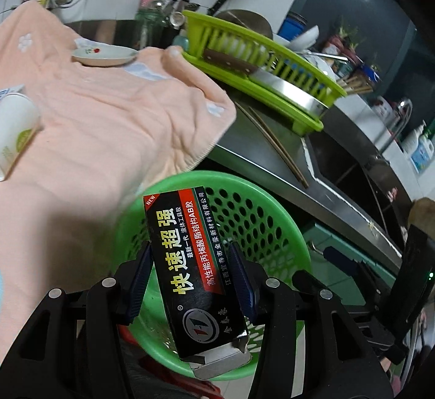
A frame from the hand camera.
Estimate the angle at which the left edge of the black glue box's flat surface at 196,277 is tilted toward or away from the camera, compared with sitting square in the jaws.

toward the camera by 1 degree

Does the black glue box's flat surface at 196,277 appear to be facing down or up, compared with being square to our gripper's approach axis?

up

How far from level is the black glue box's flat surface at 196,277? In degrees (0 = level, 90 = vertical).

17 degrees

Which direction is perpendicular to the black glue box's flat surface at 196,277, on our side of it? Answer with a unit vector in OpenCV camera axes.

(0.15, -0.48, -0.87)

